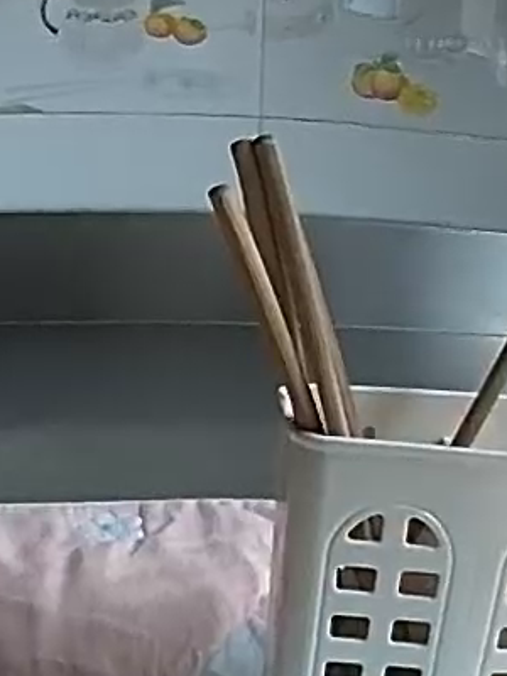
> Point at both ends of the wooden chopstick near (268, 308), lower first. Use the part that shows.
(315, 432) and (219, 185)
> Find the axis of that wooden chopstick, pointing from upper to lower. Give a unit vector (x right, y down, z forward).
(0.32, 0.81, 0.49)
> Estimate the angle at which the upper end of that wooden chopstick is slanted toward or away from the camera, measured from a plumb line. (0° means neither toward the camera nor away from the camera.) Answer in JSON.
{"direction": "toward", "degrees": 17}
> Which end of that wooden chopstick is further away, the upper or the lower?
lower
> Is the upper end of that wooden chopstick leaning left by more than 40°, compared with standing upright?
no
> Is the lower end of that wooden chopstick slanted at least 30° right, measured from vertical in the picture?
no
